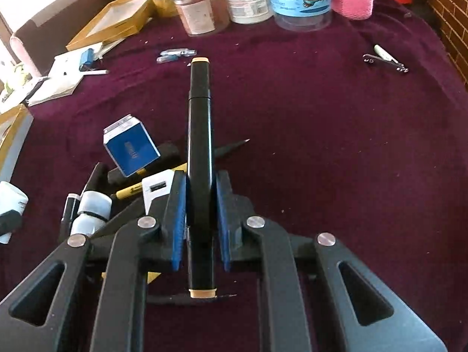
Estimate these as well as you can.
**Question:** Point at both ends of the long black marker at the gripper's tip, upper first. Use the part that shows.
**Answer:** [200, 57] and [200, 299]

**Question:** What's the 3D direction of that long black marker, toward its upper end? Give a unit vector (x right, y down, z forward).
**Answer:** [-0.06, -0.96, 0.29]

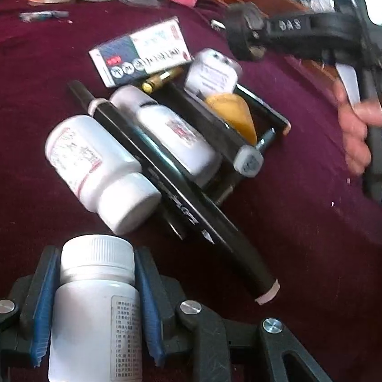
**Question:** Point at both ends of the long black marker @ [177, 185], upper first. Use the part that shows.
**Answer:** [70, 81] and [275, 296]

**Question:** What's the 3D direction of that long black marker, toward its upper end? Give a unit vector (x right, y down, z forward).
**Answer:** [-0.69, -0.70, 0.17]

